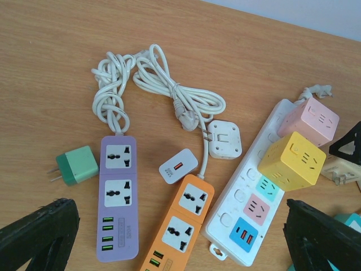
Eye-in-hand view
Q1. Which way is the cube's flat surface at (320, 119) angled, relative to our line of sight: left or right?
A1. Right

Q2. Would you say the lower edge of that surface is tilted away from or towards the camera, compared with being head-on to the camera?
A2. Towards

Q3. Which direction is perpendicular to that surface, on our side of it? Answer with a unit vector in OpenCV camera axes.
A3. x=0.24, y=-0.40, z=-0.88

